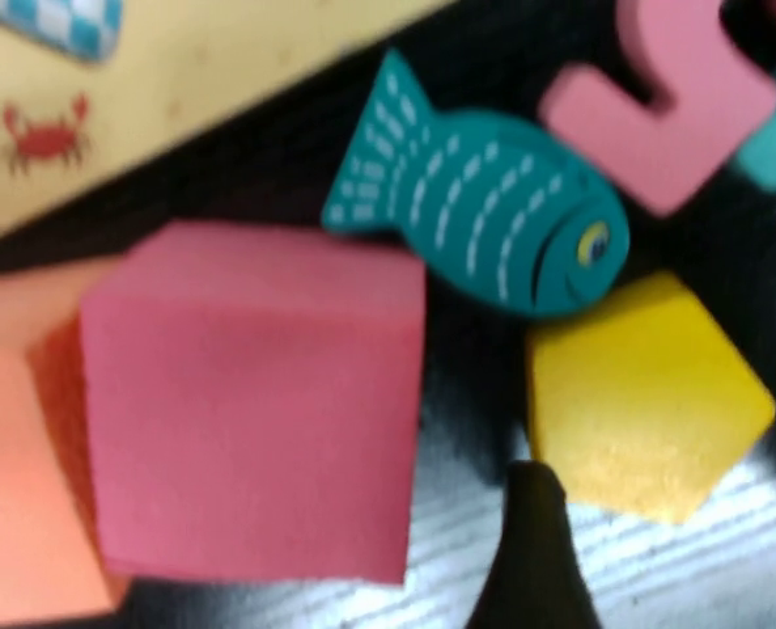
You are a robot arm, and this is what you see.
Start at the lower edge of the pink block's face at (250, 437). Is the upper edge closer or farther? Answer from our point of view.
closer
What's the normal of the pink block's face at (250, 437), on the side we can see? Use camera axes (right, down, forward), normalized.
x=-0.05, y=0.30, z=-0.95
